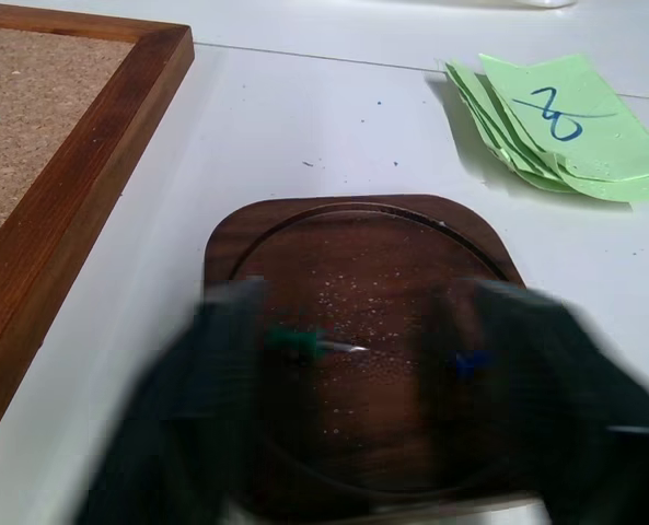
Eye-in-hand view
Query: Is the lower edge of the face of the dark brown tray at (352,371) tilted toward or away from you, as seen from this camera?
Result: Toward
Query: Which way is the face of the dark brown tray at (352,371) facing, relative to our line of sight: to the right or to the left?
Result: Right
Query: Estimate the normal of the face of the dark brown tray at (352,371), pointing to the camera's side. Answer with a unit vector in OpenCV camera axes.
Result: (0.18, -0.58, -0.79)
